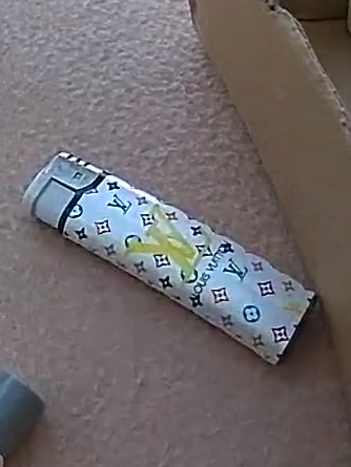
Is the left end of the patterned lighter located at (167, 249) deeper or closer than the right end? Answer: deeper
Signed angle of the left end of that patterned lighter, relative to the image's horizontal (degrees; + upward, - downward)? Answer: 31
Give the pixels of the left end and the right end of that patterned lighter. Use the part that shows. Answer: (33, 175) and (294, 334)
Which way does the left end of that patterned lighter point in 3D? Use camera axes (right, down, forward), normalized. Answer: [-0.85, -0.47, 0.24]
